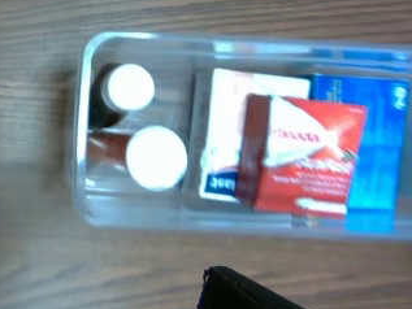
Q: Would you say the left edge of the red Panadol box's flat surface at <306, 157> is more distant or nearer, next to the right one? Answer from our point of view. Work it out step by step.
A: Normal (right, down, forward): [0.44, 0.10, -0.89]
Result: nearer
